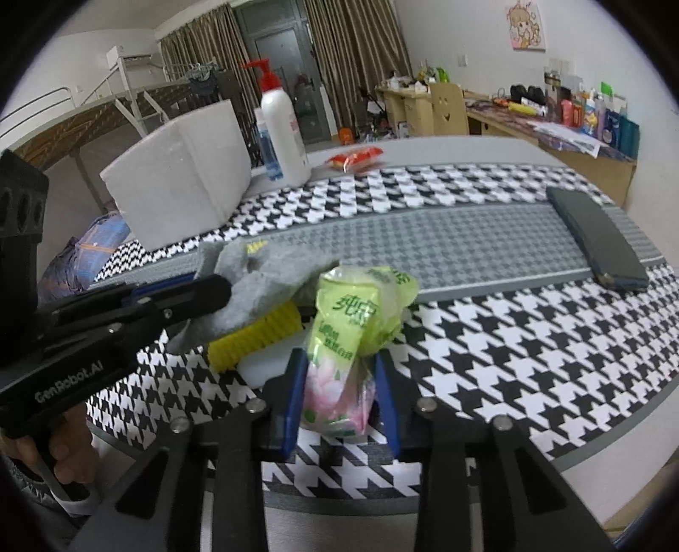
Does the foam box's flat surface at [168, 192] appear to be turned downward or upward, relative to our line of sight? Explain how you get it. Normal (right, down, forward): (0.02, 0.69, -0.73)
Result: Downward.
